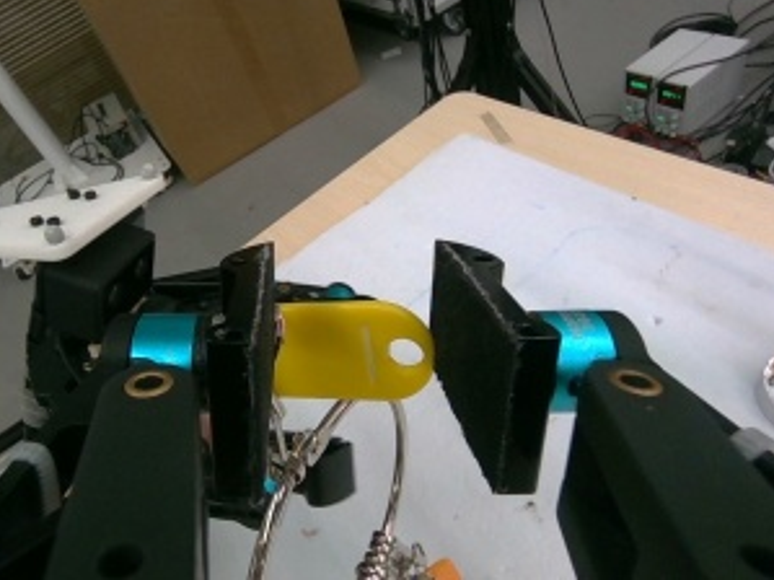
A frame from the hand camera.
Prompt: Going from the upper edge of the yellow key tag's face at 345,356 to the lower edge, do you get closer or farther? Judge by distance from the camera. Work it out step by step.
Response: Normal (right, down, forward): (0.02, 0.29, -0.96)
Result: Farther.

